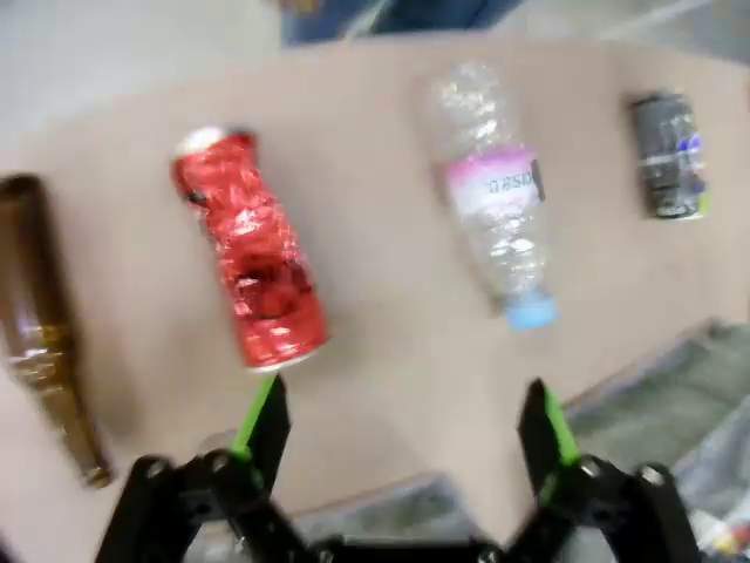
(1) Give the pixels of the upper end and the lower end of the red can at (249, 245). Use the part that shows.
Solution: (205, 127) and (299, 360)
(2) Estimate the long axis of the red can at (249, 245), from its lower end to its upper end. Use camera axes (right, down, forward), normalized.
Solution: (-0.36, -0.92, -0.17)
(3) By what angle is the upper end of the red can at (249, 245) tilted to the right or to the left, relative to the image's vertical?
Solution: Left by 22°.
